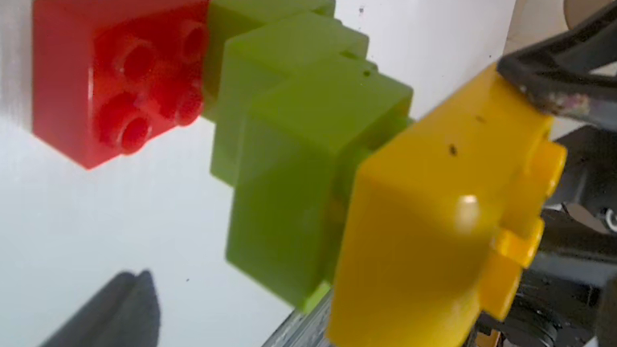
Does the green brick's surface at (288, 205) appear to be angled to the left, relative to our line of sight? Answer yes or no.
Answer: yes
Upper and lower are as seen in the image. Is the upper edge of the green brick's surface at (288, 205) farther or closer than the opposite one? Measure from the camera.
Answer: closer
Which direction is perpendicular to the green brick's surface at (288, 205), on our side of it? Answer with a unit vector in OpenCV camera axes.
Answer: x=-0.51, y=0.34, z=-0.79
